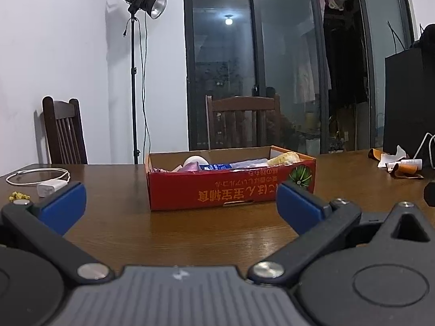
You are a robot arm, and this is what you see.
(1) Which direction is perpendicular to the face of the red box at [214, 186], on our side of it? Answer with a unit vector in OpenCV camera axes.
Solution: [0.17, 0.22, -0.96]
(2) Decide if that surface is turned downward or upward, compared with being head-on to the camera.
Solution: Down.
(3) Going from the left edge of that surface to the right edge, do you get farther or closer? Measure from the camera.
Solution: Farther.
